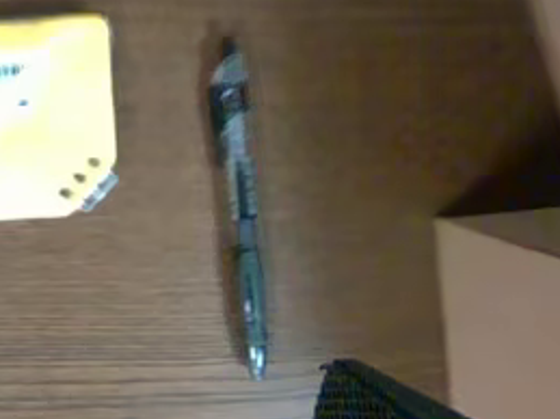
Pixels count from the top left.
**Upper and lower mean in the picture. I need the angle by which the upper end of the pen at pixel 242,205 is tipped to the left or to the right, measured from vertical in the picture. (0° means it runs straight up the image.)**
left by 7°

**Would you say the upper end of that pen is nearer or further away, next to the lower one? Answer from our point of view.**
nearer

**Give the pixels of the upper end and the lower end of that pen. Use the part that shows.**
222,40 and 262,379

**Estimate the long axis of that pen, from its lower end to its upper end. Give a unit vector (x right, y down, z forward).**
[-0.09, -0.98, -0.16]

